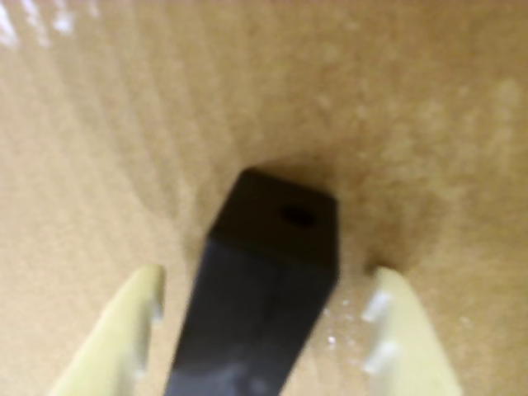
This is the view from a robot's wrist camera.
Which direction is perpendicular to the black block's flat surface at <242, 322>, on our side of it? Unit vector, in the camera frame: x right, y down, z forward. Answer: x=-0.16, y=0.47, z=-0.87
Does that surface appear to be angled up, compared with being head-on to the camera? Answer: no
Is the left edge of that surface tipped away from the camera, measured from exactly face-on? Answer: yes
